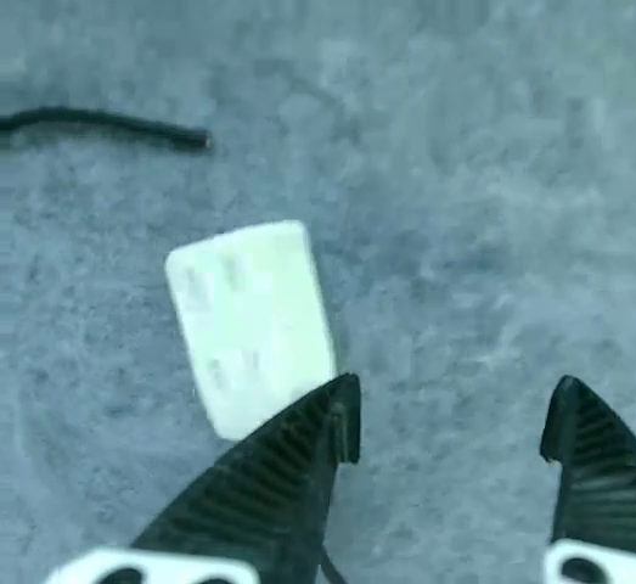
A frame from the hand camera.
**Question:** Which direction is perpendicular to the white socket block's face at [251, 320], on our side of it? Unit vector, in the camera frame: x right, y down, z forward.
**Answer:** x=-0.26, y=0.20, z=-0.95

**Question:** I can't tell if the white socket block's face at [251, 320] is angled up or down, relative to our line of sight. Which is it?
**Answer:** down

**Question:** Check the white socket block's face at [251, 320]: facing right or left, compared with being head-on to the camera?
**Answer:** left

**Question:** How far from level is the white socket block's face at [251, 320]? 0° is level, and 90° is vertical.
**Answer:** 1°

